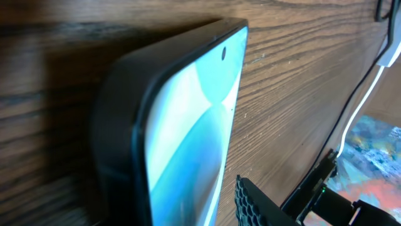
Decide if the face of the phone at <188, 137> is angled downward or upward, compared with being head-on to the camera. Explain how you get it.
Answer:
Normal (right, down, forward): (0.86, 0.24, -0.45)
Result: down
